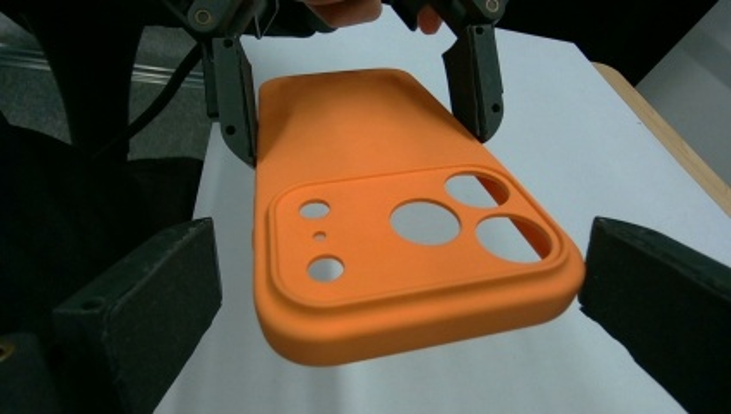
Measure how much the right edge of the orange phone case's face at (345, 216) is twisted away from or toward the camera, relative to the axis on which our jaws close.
0 degrees.
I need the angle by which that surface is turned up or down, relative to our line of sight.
Up by 51 degrees.
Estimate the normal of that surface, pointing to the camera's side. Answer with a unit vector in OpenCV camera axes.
[0.01, -0.79, -0.62]
